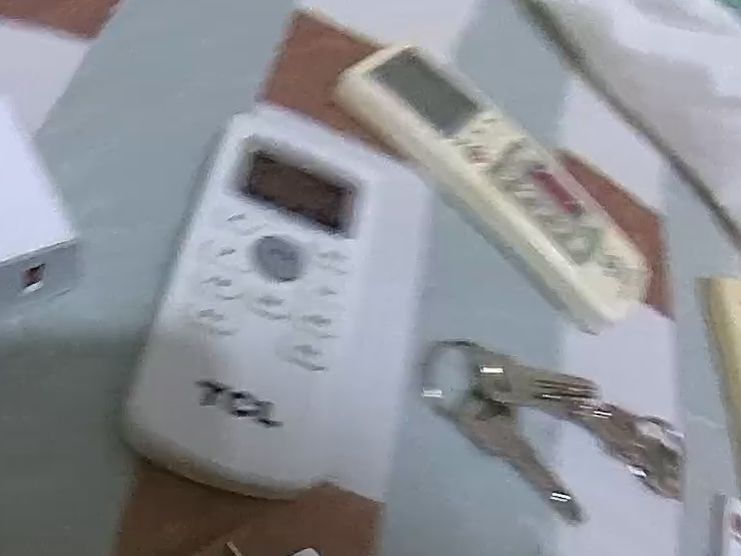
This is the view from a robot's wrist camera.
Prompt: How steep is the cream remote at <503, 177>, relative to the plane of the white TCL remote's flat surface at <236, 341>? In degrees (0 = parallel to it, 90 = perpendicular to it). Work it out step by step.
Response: Ends: left <364, 52>; right <628, 315>
Axis, right to left (right, down, forward): [-0.71, -0.70, 0.01]
Other normal: [0.48, -0.48, -0.73]
Result: 1°

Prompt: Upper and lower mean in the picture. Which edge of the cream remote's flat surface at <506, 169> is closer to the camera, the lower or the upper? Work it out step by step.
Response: Normal (right, down, forward): [0.45, -0.48, -0.75]
Result: the lower edge

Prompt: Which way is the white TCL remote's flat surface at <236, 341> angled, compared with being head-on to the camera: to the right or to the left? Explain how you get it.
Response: Normal (right, down, forward): [0.48, -0.48, -0.73]
Result: to the right

